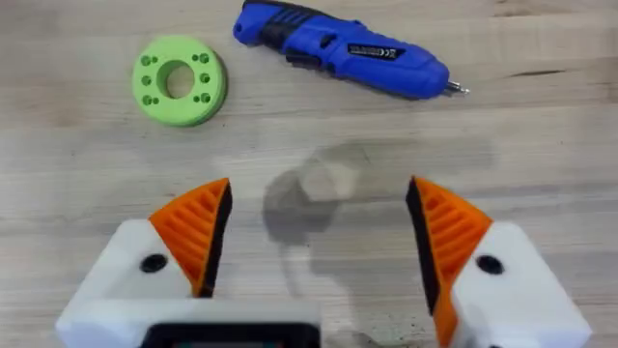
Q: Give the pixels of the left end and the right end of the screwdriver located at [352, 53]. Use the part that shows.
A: [236, 16] and [469, 90]
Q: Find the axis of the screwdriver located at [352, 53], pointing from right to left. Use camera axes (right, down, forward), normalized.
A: [-0.94, -0.33, 0.09]
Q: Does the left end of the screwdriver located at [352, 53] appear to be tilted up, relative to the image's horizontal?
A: Yes
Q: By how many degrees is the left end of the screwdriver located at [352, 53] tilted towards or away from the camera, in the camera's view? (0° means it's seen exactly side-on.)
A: Away from the camera by 5°
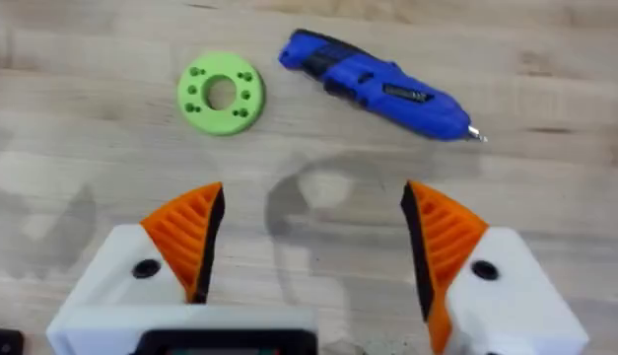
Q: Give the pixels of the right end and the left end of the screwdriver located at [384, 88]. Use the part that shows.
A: [486, 141] and [286, 39]
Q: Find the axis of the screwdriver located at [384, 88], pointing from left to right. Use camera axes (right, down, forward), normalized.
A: [0.88, 0.48, -0.07]
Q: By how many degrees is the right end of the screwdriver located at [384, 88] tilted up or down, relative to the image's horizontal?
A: Down by 27°
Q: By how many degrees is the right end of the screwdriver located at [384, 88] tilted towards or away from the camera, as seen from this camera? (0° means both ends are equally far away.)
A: 0°
